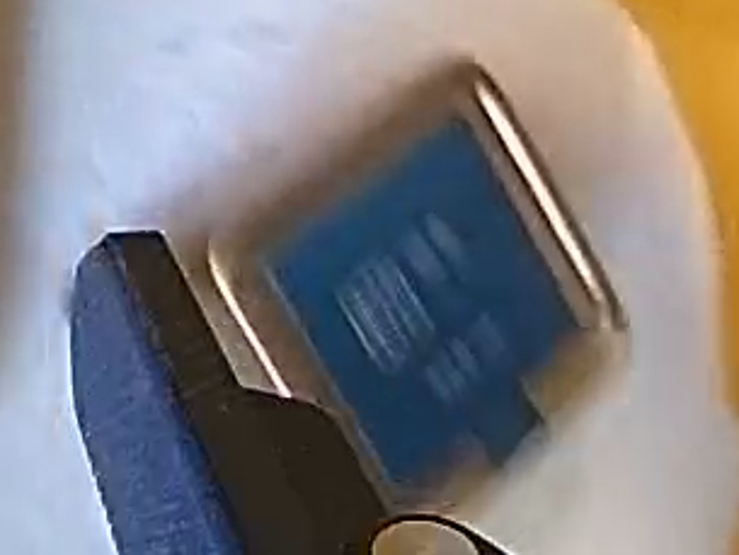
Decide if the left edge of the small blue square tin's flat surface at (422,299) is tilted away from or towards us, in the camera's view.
towards
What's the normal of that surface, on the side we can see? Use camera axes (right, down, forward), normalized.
[0.49, -0.10, -0.87]
